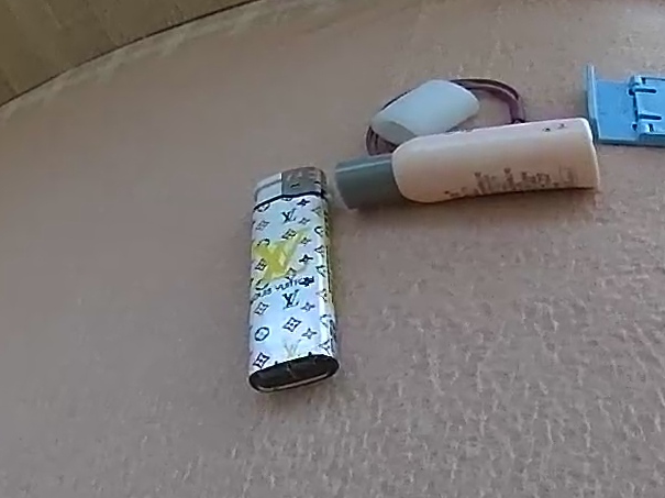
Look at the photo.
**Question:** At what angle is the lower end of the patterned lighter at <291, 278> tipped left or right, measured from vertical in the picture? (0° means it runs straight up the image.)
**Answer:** Right by 1 deg

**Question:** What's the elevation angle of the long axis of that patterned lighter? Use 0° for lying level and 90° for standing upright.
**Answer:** 0 deg

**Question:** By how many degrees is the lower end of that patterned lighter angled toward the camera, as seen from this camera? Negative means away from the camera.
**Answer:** 47

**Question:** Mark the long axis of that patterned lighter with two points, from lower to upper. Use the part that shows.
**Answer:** <293, 391> and <289, 167>

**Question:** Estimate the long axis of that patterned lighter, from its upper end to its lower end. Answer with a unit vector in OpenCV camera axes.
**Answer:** x=0.04, y=0.68, z=-0.74

